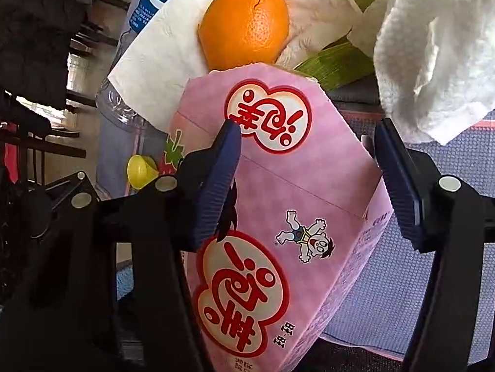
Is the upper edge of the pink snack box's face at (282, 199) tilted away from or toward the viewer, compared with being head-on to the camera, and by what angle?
toward by 6 degrees

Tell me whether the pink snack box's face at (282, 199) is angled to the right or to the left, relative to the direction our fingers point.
left

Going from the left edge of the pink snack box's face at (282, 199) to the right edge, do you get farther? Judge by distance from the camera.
no

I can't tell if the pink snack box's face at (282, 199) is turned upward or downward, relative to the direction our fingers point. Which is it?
up

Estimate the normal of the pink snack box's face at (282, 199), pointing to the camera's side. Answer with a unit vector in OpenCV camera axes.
[-0.57, 0.04, -0.82]

